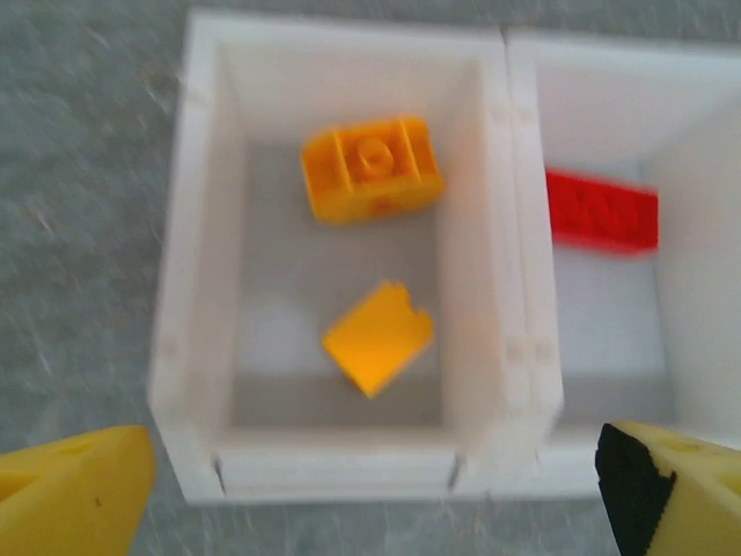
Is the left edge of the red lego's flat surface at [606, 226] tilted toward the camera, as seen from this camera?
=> yes
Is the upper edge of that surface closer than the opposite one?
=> no
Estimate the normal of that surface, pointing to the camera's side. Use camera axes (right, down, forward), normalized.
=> (0.11, -0.14, -0.98)
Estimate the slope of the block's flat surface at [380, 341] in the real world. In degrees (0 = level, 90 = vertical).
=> 0 degrees
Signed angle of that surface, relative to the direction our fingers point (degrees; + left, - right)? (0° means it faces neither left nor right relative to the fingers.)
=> -8
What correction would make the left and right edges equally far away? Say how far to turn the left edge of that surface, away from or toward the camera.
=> turn it 7 degrees away from the camera
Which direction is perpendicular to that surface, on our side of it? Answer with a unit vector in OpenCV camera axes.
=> (0.09, -0.22, -0.97)
